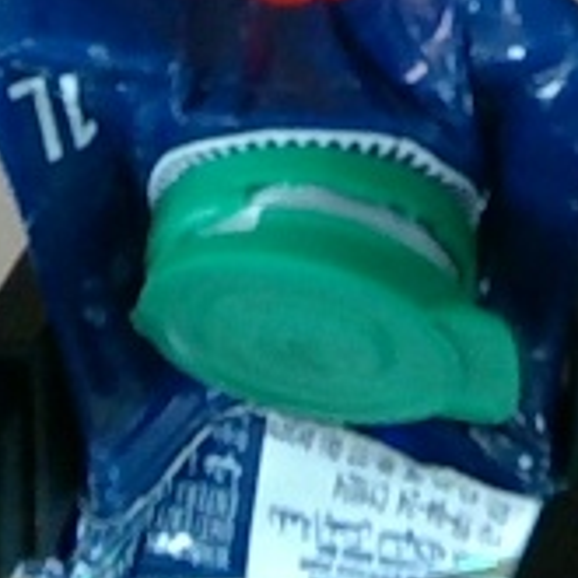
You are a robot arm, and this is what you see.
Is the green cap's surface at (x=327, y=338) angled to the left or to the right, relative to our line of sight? Left.
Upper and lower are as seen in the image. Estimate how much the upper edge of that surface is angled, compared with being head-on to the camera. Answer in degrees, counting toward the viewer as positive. 59
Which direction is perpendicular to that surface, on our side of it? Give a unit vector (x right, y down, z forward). (-0.18, 0.83, -0.52)
